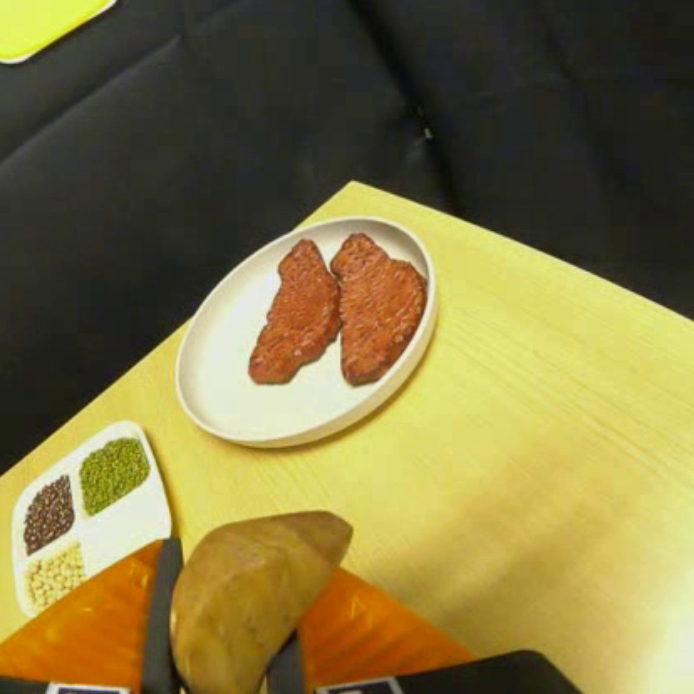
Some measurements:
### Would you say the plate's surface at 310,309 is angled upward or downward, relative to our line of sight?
Up.

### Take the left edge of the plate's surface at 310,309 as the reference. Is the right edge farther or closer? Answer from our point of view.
Closer.

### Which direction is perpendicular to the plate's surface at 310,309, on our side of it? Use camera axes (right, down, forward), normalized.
x=-0.50, y=-0.48, z=-0.72

